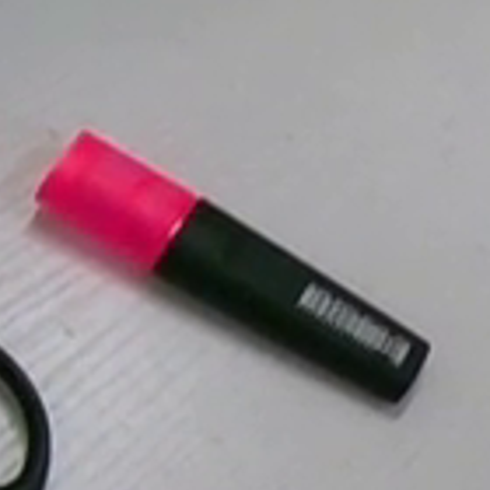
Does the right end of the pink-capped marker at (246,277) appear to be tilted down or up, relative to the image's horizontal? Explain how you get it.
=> Ends: right (415,379); left (54,161)
Result: down
